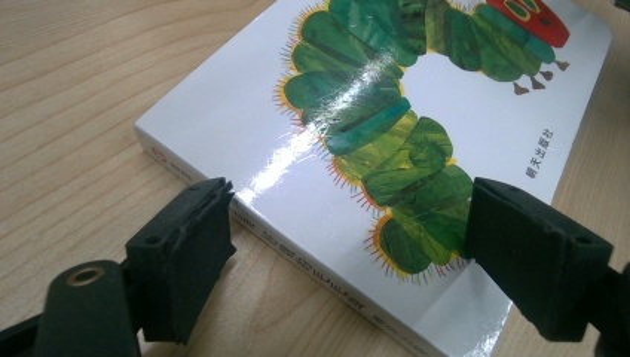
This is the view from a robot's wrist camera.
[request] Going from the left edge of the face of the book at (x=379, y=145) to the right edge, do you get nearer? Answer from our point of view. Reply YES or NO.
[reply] NO
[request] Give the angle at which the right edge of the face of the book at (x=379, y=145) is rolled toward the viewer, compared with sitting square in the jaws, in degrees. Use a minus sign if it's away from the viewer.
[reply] -12
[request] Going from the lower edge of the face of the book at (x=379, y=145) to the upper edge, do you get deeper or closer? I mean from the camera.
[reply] Deeper
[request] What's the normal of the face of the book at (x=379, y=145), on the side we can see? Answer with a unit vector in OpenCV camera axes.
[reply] (0.21, -0.40, -0.89)
